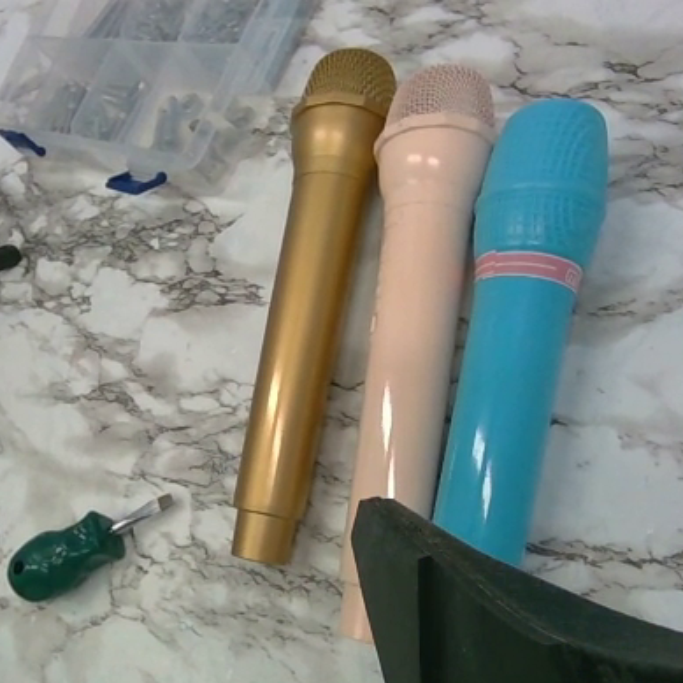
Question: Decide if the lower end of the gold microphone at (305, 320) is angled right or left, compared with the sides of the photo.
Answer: left

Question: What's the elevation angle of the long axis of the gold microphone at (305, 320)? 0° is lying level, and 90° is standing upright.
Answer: 4°

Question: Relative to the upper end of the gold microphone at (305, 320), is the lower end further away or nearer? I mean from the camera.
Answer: nearer

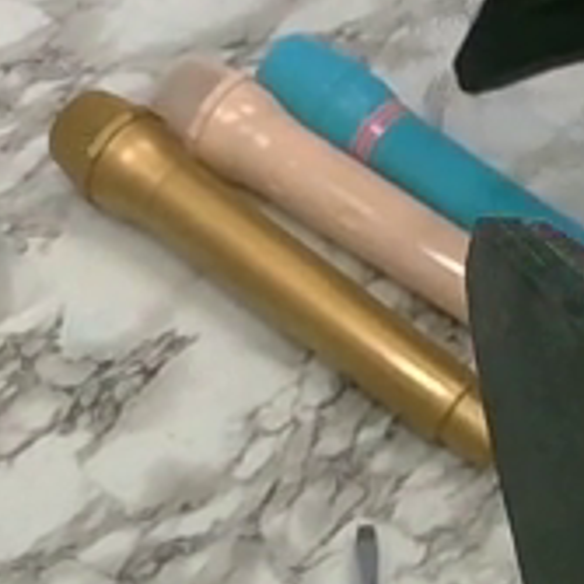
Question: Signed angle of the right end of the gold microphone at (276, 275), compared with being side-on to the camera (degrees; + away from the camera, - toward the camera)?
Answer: -19

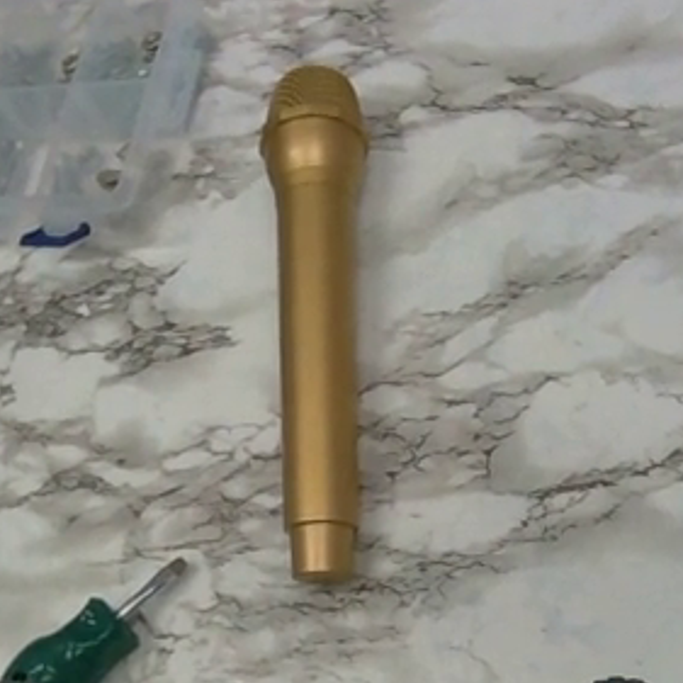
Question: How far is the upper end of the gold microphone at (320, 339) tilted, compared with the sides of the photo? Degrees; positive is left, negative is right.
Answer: 1

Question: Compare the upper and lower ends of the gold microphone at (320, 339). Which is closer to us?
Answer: the lower end

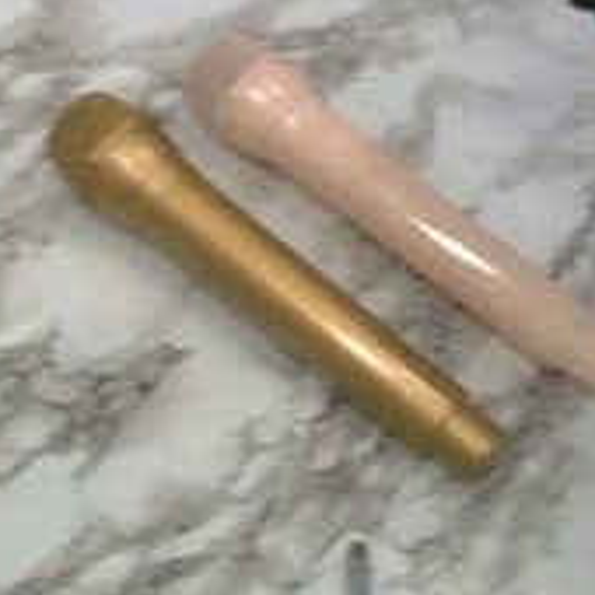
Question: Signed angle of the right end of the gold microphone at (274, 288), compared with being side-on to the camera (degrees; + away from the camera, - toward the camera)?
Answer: -14

